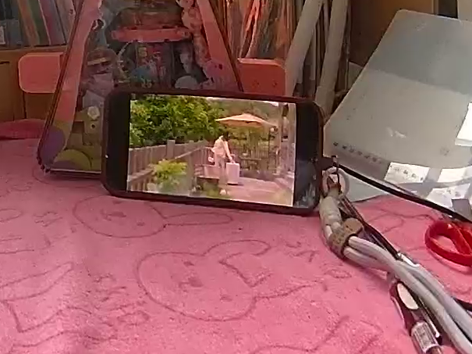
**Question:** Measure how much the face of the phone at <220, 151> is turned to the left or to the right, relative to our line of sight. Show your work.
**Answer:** Normal (right, down, forward): (0.01, -0.07, -1.00)
Result: 1° left

